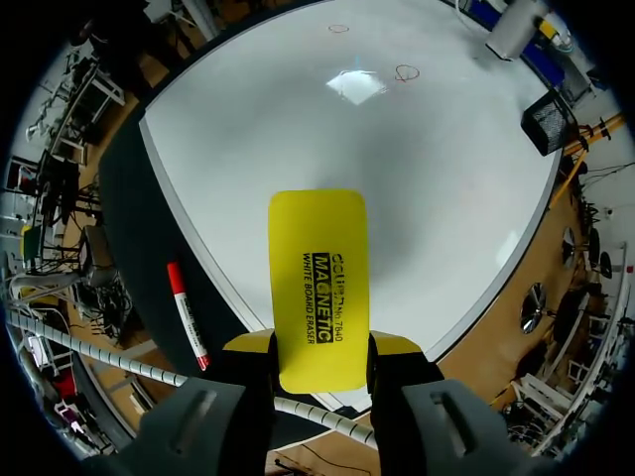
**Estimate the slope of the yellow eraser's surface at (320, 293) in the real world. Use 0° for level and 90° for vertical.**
10 degrees.

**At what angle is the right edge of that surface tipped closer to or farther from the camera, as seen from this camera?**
Farther by 4 degrees.

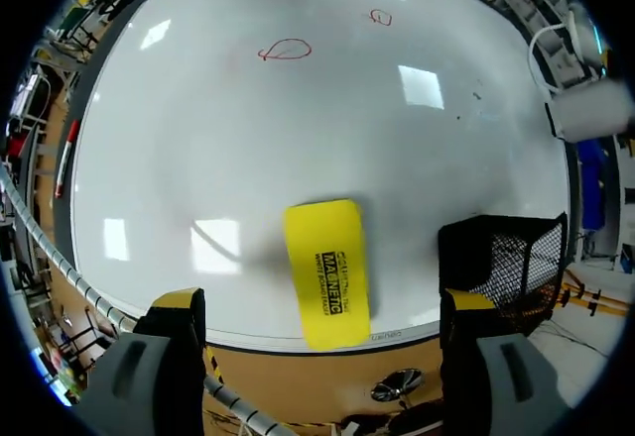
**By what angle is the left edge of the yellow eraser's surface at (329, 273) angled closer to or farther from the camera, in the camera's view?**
Closer by 4 degrees.

